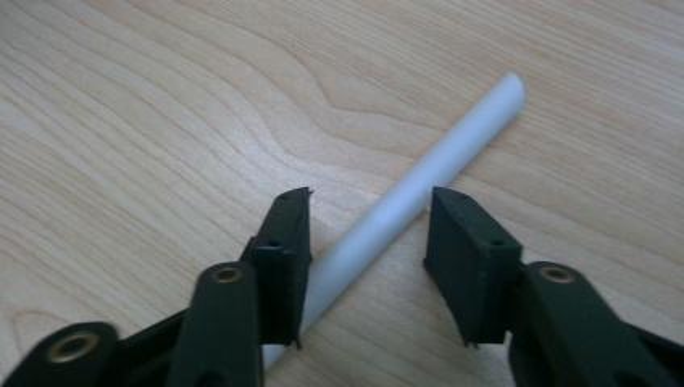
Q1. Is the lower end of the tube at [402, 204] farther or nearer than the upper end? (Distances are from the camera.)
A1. Nearer

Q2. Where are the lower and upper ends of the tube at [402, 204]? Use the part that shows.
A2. [290, 318] and [522, 80]

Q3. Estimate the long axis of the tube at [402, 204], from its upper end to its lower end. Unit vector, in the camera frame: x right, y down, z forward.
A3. x=-0.71, y=0.69, z=-0.14

